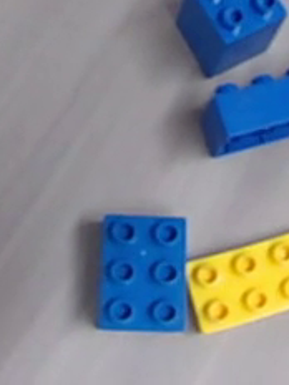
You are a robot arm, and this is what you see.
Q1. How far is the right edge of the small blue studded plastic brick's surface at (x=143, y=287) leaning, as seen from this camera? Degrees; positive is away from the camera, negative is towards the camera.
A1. 4

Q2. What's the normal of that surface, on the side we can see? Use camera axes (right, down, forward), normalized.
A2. (0.08, -0.18, -0.98)

